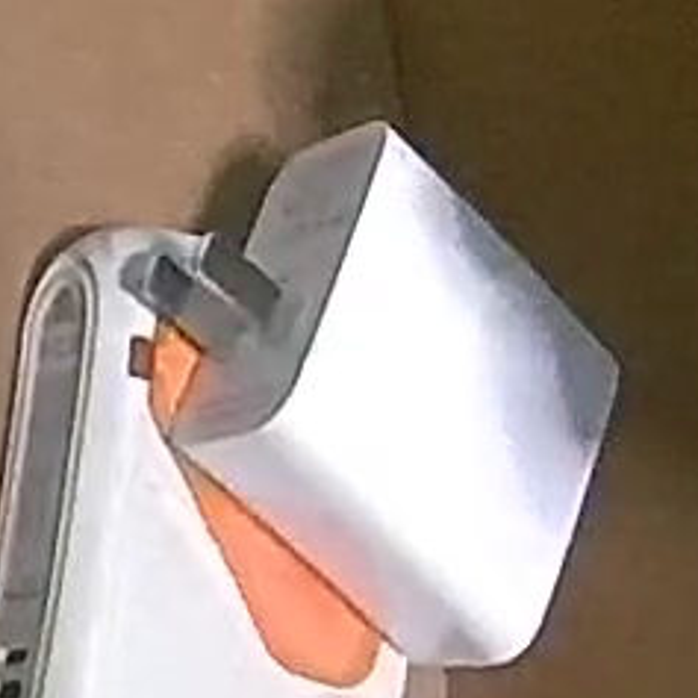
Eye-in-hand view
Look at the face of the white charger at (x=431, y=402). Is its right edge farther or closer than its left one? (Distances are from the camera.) farther
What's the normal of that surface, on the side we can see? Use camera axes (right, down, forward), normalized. (0.64, -0.13, -0.76)
